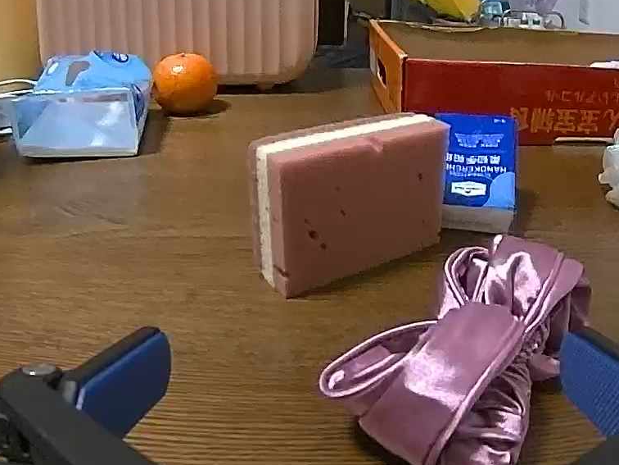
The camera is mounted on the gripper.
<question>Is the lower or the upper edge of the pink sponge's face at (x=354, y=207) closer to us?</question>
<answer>upper</answer>
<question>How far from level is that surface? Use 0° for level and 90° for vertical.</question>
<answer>90°</answer>
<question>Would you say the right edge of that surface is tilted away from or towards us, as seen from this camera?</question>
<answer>away</answer>
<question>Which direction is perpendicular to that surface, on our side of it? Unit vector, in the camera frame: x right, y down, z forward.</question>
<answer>x=0.52, y=0.38, z=-0.77</answer>
